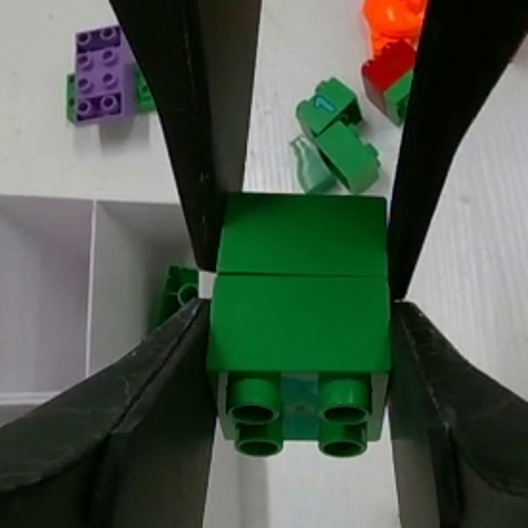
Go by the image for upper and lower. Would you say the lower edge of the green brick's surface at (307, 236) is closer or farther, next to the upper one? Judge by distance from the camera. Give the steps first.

Normal (right, down, forward): [-0.04, -0.58, -0.81]
Result: closer

